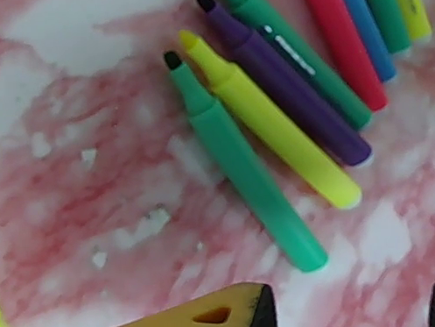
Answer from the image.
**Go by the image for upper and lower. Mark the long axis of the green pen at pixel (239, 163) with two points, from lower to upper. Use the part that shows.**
(318, 270) and (166, 52)

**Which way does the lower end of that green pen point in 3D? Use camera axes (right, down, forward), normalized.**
[0.53, 0.75, 0.40]

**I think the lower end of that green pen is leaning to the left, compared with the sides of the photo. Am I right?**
no

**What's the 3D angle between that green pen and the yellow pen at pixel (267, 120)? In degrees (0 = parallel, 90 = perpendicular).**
13°

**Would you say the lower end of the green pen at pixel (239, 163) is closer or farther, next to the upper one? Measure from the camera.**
farther

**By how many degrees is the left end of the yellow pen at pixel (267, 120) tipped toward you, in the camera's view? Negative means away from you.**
31

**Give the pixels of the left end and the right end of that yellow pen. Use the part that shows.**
(180, 32) and (356, 204)

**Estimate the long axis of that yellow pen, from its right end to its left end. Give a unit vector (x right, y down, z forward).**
[-0.66, -0.58, -0.48]

